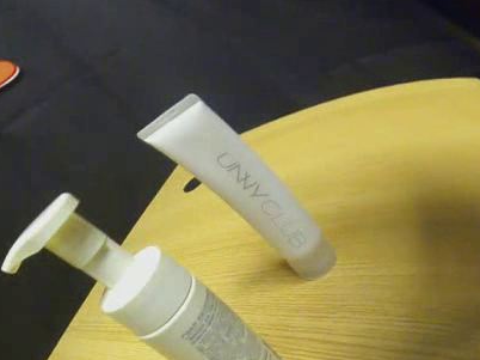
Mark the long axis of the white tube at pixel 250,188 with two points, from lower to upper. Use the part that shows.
324,274 and 163,112
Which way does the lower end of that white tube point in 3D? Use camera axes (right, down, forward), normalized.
[0.60, 0.70, 0.38]
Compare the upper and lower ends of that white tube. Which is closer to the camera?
upper
